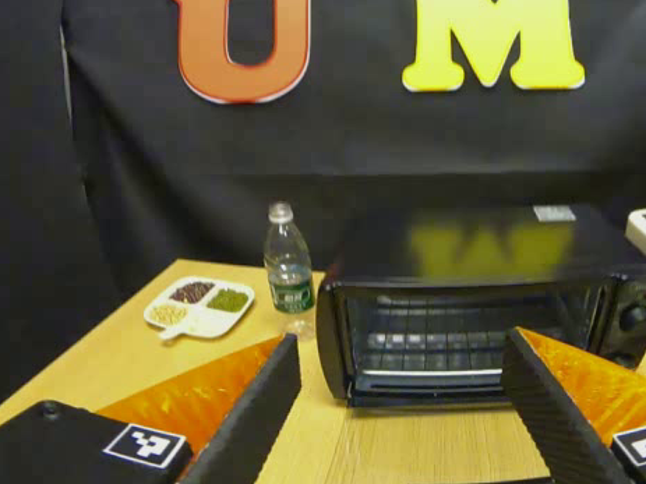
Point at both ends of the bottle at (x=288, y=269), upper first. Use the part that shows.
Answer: (x=280, y=202) and (x=298, y=336)
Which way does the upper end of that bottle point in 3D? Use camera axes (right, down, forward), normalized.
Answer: [-0.09, -0.97, -0.22]
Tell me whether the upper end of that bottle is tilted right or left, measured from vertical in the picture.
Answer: Left.
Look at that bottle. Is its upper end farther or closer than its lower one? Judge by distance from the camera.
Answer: Closer.
